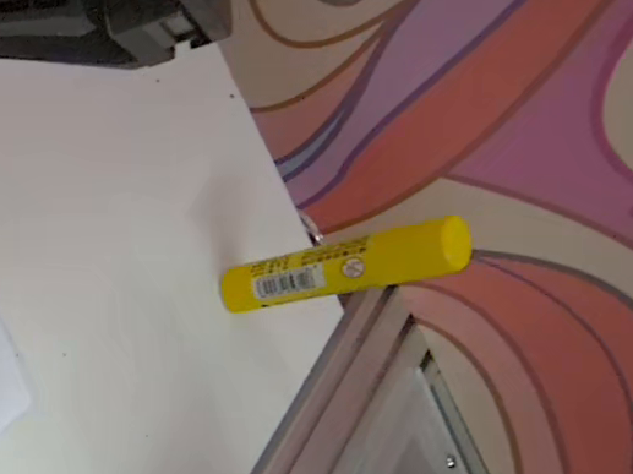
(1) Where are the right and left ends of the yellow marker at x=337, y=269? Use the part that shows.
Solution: x=470, y=240 and x=222, y=293
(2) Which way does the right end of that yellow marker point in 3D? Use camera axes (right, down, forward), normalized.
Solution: (0.90, -0.18, -0.40)
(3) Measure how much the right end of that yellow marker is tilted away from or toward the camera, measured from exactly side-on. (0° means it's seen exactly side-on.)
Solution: 23° toward
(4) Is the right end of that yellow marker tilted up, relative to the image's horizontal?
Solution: Yes
